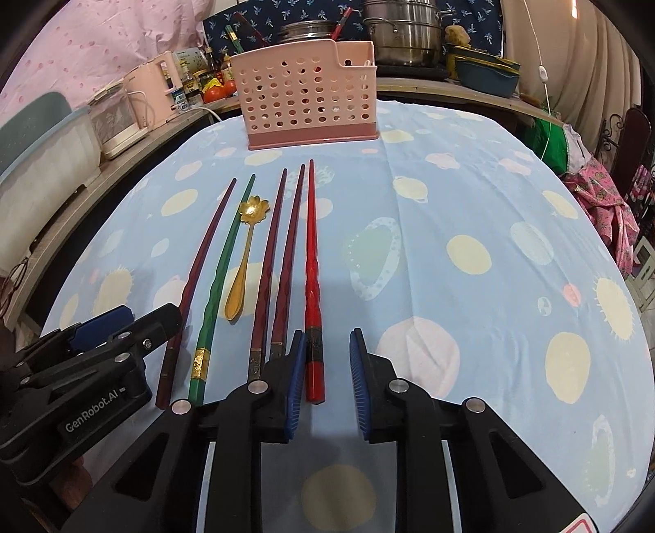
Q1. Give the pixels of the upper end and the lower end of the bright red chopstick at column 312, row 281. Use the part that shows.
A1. column 311, row 159 and column 316, row 404

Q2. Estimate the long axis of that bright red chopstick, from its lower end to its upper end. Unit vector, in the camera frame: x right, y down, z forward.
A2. x=-0.05, y=-0.75, z=0.66

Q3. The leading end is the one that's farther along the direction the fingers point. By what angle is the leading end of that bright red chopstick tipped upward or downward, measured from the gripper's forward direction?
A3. 36 degrees up

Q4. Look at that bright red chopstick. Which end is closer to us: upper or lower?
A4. lower

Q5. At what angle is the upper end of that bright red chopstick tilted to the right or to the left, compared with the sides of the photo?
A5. 1 degree left

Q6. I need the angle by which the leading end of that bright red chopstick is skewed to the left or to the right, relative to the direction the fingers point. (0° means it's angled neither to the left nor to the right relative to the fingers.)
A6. 4 degrees left

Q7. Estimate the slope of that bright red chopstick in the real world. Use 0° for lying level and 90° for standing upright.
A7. 0 degrees

